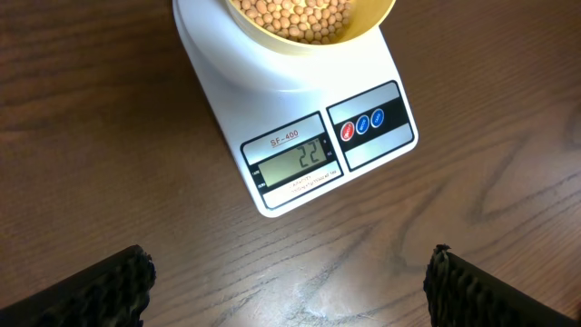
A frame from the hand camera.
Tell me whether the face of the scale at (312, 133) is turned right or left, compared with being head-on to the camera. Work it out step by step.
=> Normal (right, down, forward): (0.25, 0.05, -0.97)
Result: right
